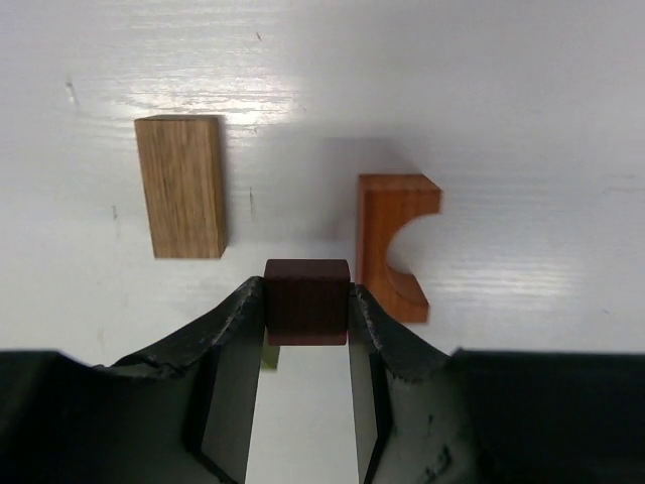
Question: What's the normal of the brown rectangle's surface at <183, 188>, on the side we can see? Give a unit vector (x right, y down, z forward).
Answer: (0.01, 0.36, -0.93)

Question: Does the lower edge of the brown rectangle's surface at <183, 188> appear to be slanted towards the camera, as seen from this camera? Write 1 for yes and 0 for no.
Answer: 0

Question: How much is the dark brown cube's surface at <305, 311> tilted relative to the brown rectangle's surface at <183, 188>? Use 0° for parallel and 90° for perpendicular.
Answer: 2 deg

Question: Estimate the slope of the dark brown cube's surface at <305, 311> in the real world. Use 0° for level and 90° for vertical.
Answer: 2 deg

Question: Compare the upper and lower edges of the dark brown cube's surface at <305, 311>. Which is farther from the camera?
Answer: lower

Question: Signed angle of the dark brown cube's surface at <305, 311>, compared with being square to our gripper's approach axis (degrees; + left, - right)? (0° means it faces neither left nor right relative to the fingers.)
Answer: 1

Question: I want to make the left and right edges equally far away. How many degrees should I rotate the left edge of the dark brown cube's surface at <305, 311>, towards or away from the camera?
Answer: turn it towards the camera by 4 deg

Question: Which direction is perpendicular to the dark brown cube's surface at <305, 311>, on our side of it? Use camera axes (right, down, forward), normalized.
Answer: (-0.02, 0.35, -0.94)

